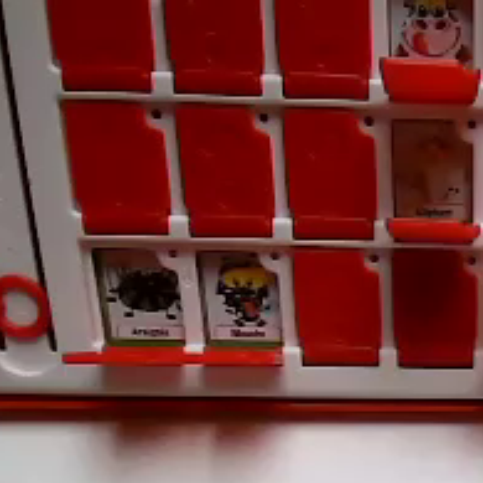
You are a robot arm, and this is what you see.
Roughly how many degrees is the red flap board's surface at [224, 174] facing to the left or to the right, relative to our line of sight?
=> 12 deg left
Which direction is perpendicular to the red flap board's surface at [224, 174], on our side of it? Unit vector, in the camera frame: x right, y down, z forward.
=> x=-0.19, y=0.04, z=-0.98
